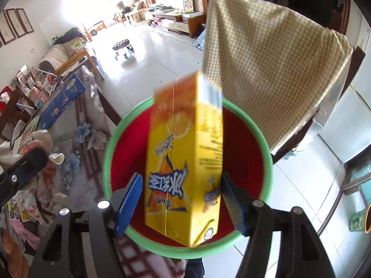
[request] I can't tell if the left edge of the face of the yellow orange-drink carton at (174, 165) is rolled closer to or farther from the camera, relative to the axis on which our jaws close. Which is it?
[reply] farther from the camera
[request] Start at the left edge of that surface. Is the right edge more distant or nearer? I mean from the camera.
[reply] nearer
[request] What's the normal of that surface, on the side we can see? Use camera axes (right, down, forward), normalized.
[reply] (-0.64, -0.16, -0.76)
